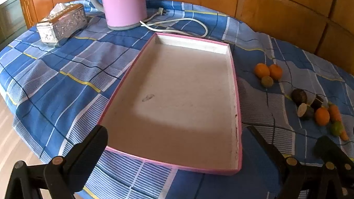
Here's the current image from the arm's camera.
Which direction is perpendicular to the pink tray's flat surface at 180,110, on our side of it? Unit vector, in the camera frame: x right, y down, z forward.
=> x=0.06, y=-0.66, z=-0.75
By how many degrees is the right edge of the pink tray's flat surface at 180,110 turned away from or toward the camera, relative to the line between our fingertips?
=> Away by 2°
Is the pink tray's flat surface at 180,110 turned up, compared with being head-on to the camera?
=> Yep
